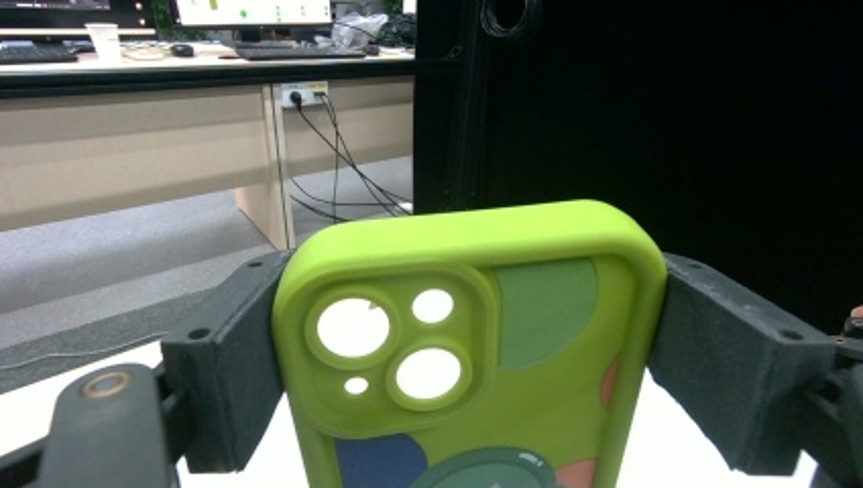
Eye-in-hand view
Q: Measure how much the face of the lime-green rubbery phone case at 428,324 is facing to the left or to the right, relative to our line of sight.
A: 8 deg right
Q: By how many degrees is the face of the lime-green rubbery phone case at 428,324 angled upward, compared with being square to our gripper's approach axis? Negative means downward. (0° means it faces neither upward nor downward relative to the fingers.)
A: -2
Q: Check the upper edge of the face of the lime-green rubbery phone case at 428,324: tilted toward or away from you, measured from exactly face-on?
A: toward
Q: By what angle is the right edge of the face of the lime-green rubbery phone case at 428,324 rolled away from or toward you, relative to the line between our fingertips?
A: 7 deg away
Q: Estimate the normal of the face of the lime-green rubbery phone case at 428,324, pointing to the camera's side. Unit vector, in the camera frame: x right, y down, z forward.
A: [0.13, 0.33, -0.94]
